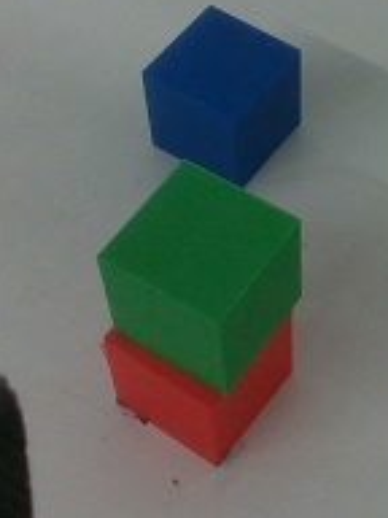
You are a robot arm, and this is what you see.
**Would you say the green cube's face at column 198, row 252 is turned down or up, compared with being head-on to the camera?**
up

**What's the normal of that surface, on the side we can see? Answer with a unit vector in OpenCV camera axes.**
(-0.04, -0.52, -0.85)

